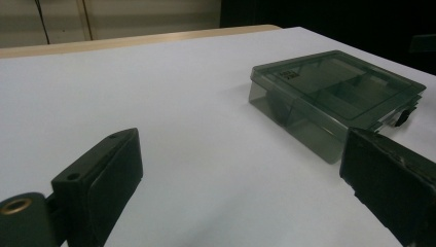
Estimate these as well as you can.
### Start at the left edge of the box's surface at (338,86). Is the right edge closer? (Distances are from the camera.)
No

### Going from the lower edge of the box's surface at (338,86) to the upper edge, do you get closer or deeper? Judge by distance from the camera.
Deeper

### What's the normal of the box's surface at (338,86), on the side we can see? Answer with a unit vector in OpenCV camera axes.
x=0.13, y=-0.79, z=-0.60

